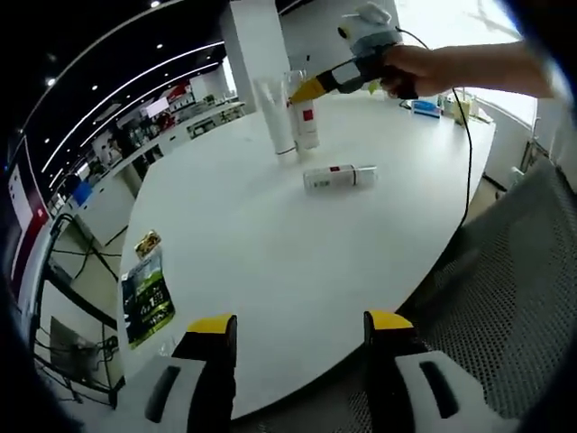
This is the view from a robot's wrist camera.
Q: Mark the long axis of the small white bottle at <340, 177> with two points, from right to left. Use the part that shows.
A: <377, 175> and <303, 181>
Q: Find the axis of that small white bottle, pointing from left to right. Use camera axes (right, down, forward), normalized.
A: [0.98, -0.10, -0.15]
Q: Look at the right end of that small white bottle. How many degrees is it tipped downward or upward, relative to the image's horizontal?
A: up by 4°
